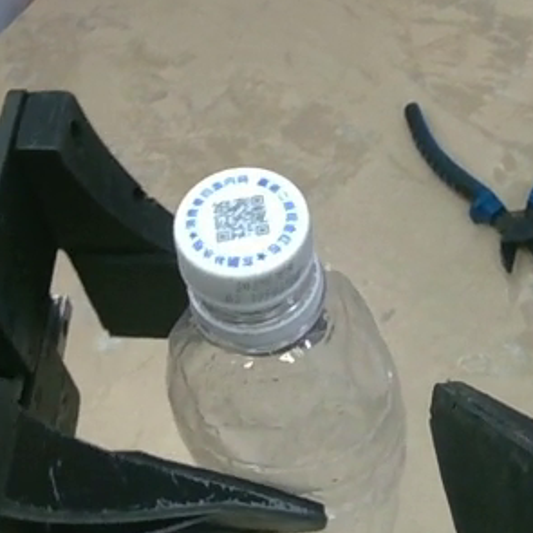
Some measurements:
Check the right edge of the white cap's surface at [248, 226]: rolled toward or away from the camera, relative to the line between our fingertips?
Toward the camera

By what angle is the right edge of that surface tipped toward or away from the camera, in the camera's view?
Toward the camera by 12°

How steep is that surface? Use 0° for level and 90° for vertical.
6°

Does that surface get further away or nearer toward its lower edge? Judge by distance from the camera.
Nearer

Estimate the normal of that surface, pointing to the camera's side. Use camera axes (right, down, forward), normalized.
[-0.16, -0.50, -0.85]

